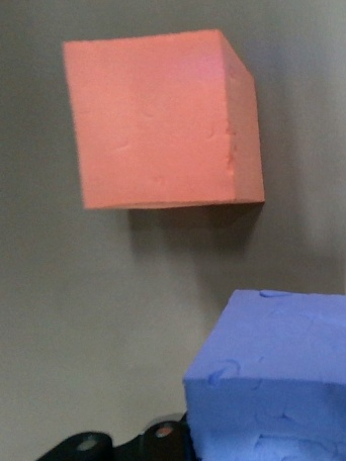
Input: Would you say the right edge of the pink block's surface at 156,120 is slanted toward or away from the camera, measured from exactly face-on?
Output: Toward.
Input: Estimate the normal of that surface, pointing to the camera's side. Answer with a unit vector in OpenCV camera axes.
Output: (-0.41, 0.07, -0.91)
